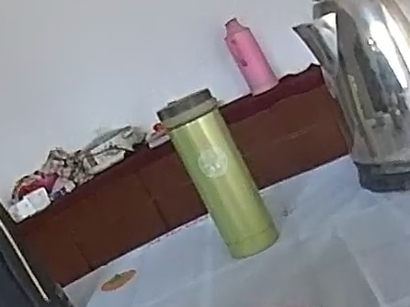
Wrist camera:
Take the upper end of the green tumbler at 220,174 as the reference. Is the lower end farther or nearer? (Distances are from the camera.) farther
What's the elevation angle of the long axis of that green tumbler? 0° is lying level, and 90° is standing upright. 88°
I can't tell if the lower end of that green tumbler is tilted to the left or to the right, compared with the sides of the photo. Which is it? to the right
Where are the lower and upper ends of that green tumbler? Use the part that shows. 258,252 and 180,98
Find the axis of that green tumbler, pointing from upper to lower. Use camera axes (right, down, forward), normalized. x=0.44, y=0.89, z=0.13
